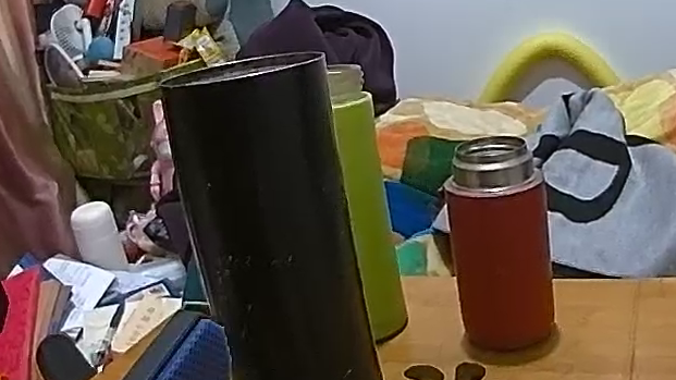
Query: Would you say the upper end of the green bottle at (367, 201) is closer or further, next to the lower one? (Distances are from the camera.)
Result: Closer
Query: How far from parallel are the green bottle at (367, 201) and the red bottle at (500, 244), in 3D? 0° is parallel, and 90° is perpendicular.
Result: 1 degree
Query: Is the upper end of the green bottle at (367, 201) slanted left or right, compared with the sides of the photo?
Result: Left
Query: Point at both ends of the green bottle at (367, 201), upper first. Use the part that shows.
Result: (345, 63) and (392, 338)
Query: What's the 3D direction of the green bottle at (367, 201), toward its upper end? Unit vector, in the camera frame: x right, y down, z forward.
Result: [-0.17, -0.95, -0.26]
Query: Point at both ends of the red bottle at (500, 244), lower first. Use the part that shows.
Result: (514, 350) and (486, 138)
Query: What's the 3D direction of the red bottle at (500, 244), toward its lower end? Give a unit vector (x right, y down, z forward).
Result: [0.18, 0.95, 0.25]
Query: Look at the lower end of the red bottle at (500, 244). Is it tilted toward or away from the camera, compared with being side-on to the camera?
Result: Away
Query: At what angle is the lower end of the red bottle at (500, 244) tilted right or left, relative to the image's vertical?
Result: 8 degrees right
